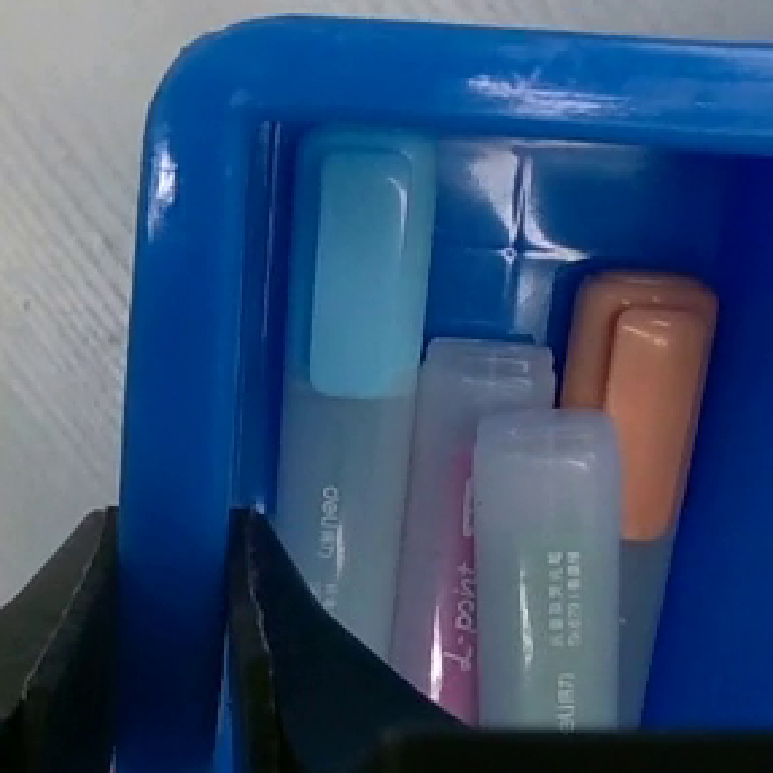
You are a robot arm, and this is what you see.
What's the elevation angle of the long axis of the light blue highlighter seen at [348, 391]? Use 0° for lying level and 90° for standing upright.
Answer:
4°
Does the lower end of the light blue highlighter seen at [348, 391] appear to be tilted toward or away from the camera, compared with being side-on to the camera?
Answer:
away
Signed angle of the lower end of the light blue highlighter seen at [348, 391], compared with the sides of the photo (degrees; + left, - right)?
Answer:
4
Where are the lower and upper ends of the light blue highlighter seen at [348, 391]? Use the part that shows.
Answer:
[329, 651] and [367, 129]
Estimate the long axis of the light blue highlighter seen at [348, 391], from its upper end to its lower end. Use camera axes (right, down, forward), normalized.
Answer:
[-0.08, 0.94, 0.32]
